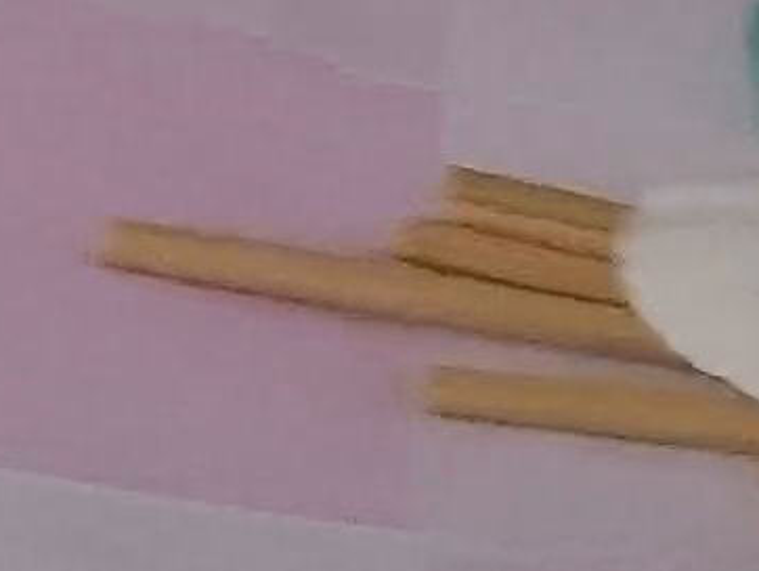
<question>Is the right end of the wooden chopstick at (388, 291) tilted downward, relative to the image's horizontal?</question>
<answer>Yes.</answer>
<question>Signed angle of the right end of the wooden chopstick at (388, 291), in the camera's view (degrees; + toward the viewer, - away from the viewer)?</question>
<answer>-1</answer>
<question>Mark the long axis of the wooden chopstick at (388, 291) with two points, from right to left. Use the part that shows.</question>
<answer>(681, 348) and (97, 241)</answer>
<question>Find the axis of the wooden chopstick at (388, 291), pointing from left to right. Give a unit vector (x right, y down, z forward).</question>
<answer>(0.98, 0.19, 0.01)</answer>
